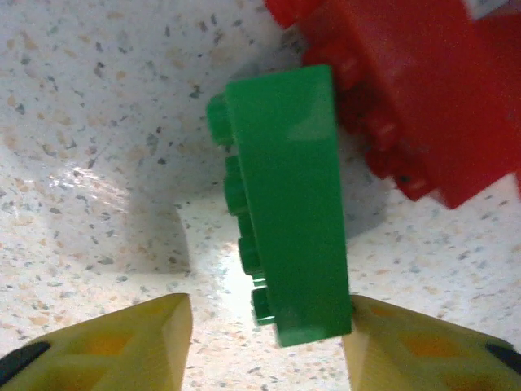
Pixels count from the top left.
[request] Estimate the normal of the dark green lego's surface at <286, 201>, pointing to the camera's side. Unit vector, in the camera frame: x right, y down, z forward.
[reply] [0.05, 0.36, -0.93]
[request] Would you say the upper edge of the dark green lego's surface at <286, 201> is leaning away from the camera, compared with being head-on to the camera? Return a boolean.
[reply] False
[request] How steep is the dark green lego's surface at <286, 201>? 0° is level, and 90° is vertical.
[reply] 4 degrees
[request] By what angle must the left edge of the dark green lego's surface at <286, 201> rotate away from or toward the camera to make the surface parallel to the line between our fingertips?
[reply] Turn it 4 degrees away from the camera
